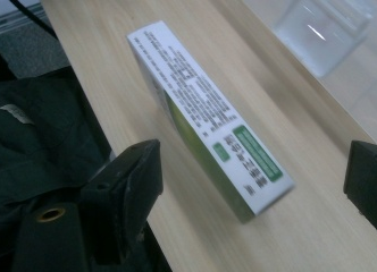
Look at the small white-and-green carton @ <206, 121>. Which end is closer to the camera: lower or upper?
Lower.
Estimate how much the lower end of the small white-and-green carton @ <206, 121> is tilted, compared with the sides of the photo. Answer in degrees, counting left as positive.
-36
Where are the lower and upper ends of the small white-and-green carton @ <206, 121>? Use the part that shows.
<268, 206> and <139, 28>
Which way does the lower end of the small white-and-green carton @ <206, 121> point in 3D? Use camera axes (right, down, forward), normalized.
(0.52, 0.77, -0.37)
